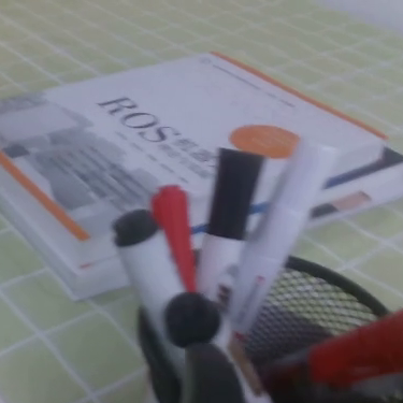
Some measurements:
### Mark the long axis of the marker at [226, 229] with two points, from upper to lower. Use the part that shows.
[241, 151] and [211, 306]

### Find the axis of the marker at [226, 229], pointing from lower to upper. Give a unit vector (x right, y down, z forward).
(0.16, -0.98, -0.15)

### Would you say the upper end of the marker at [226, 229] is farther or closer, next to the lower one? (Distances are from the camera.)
Closer

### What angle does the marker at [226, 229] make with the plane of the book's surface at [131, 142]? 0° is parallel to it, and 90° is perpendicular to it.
66 degrees

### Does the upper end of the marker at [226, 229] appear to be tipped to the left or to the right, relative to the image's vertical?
Right

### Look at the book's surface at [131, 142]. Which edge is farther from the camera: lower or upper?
Upper

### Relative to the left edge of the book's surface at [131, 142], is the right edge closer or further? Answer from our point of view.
Further

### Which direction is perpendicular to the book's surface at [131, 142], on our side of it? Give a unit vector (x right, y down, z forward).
(0.16, -0.83, -0.54)

